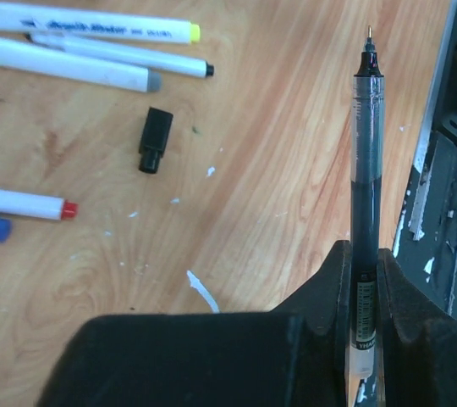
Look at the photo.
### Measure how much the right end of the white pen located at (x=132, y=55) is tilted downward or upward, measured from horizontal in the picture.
Down by 11°

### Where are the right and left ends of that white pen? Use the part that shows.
(x=213, y=70) and (x=27, y=35)

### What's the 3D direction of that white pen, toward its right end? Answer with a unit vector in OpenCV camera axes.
(0.97, -0.01, 0.25)

